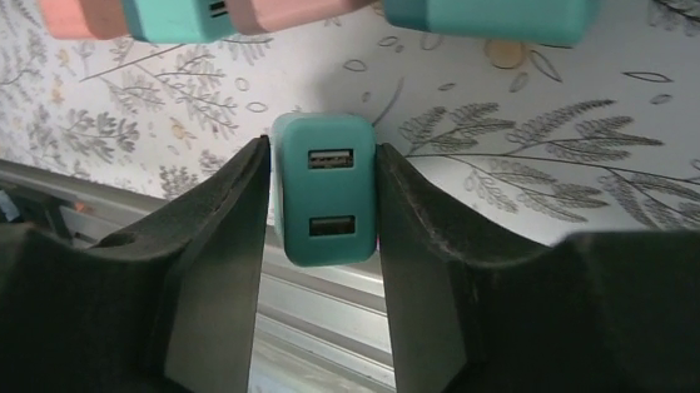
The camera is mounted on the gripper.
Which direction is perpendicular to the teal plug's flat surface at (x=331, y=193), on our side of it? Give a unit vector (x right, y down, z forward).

[0.15, 0.23, -0.96]

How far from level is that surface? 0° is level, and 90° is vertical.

48°

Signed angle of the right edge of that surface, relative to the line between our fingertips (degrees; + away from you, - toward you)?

6

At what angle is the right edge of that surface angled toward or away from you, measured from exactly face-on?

7° away

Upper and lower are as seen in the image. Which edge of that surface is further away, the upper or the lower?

lower

